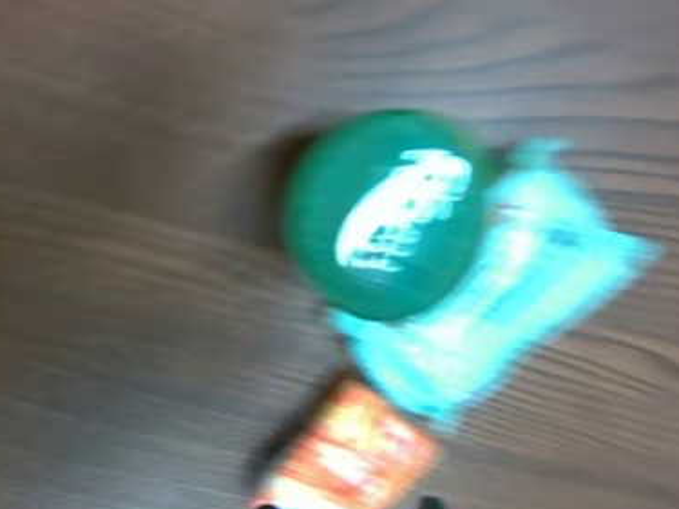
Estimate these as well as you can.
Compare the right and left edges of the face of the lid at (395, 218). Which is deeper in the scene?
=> The right edge.
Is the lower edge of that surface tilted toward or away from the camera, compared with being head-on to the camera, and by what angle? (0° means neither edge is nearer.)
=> 3 deg away from the camera.
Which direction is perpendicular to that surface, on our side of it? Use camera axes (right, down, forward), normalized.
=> [0.10, 0.12, -0.99]
